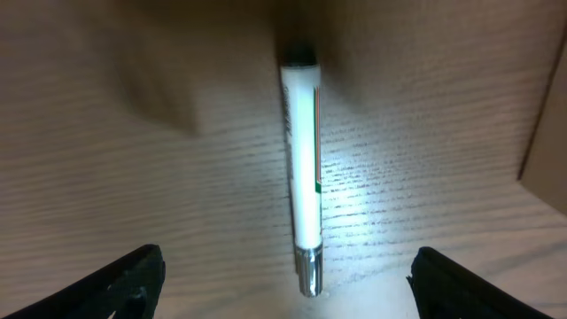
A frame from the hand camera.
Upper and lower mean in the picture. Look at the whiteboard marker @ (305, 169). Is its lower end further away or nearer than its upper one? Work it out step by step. Ends: lower (310, 296); upper (299, 45)
Axis, upper to lower (right, down, forward): x=0.07, y=0.89, z=0.45
Result: Further away.
